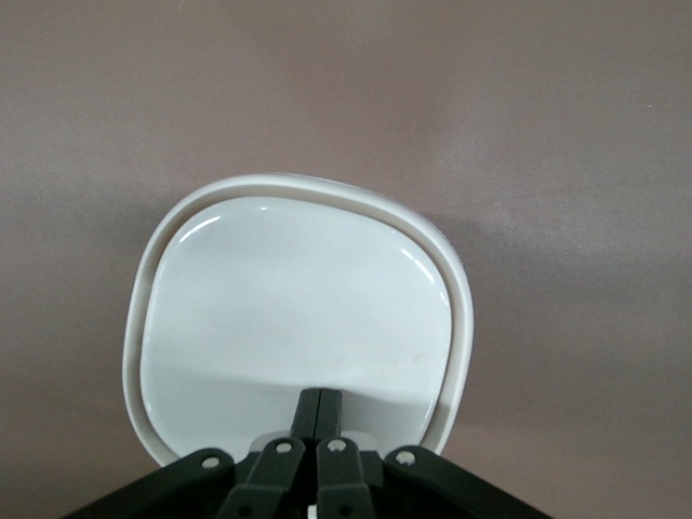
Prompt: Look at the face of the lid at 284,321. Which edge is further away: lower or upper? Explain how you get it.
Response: Normal (right, down, forward): x=-0.08, y=0.18, z=-0.98
Result: Lower.

